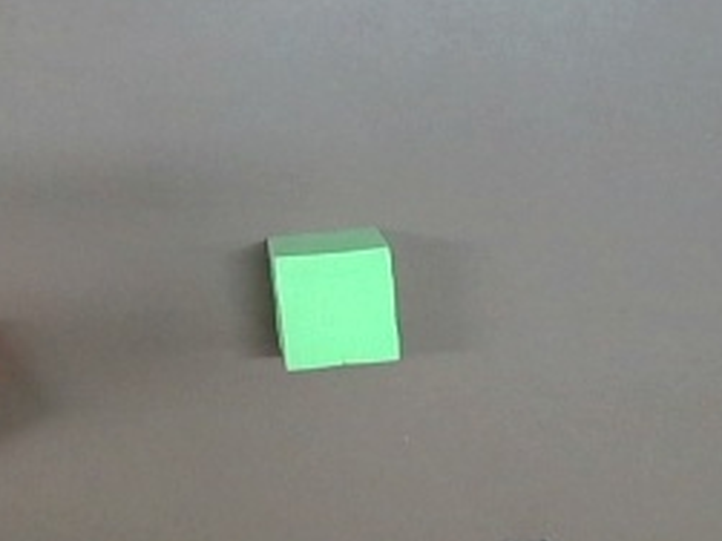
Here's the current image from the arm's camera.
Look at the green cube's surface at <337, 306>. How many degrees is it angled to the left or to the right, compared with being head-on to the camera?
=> right by 3°
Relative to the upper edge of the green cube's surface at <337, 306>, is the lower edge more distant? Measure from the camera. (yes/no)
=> yes
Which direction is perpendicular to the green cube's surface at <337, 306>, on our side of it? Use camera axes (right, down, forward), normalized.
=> x=0.07, y=0.19, z=-0.98
